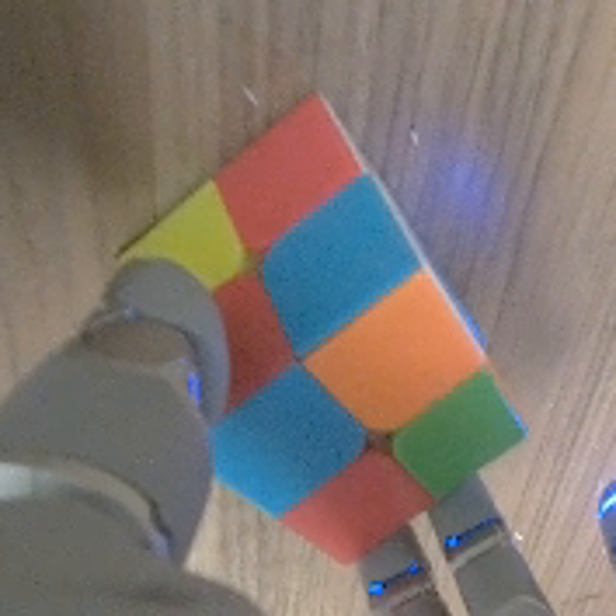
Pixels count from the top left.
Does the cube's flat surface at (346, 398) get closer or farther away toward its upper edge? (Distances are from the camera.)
Closer.
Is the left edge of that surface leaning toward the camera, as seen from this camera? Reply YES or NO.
YES
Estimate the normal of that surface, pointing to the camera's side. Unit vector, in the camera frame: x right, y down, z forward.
[0.25, 0.52, -0.82]
